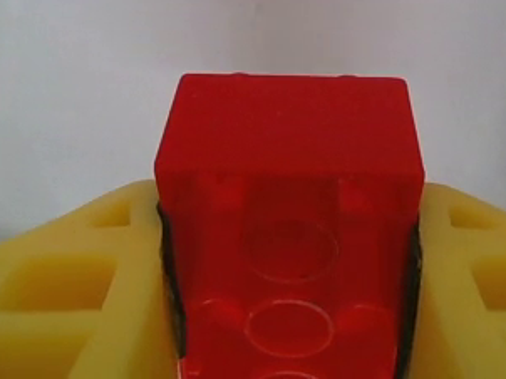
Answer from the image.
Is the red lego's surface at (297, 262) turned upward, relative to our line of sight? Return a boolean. false
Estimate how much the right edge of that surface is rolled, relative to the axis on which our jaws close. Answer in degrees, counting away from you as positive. 1
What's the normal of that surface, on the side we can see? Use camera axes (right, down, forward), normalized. [-0.04, 0.55, -0.84]
